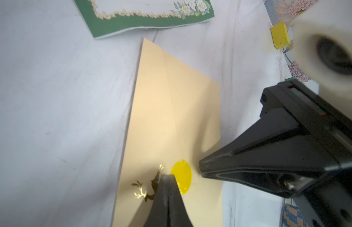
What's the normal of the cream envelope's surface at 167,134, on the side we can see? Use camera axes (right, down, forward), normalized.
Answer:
(0.62, -0.15, -0.77)
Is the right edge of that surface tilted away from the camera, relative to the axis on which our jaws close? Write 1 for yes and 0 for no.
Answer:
1
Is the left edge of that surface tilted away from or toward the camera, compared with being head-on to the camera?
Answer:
toward
